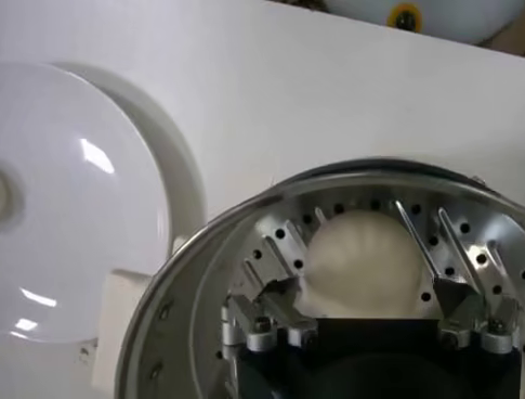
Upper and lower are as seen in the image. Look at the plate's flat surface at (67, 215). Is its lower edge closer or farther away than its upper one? farther away
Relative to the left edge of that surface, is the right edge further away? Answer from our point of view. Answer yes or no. no
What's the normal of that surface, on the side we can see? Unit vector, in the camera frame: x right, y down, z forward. [-0.32, 0.17, -0.93]
